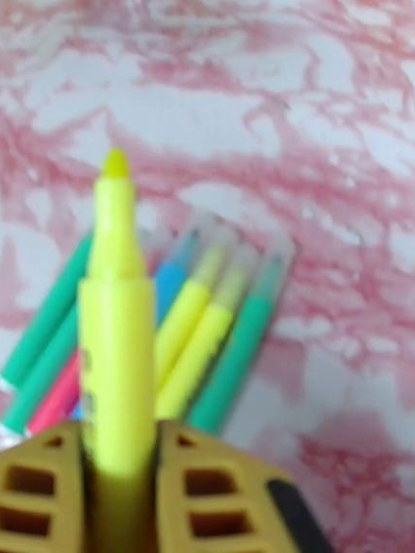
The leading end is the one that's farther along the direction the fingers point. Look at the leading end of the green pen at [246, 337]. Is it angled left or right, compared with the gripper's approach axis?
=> Right
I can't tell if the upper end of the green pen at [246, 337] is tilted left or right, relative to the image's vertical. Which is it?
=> Right
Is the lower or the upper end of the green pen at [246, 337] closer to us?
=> Lower
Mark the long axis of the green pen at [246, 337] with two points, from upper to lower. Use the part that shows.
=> [285, 239] and [201, 430]
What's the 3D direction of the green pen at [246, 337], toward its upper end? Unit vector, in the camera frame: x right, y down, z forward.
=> (0.40, -0.83, 0.39)
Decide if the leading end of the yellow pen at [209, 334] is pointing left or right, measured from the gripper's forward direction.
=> Right
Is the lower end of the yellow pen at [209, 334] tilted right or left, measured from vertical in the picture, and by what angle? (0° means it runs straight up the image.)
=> Left by 27°
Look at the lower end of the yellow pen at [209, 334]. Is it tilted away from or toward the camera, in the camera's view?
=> Toward
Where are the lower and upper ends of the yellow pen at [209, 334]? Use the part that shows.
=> [161, 420] and [252, 246]
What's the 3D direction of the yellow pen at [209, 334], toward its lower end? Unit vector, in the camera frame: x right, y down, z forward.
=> (-0.43, 0.82, -0.37)
